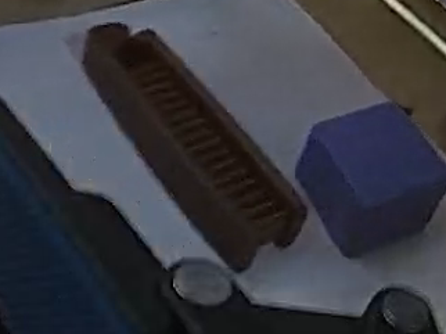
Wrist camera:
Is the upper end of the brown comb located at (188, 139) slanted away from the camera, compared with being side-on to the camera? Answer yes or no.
Yes
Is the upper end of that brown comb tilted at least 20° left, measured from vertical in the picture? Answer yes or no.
Yes
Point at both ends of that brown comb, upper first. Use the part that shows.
(93, 25) and (276, 256)
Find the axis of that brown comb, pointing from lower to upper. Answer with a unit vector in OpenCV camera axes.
(-0.60, -0.67, 0.44)
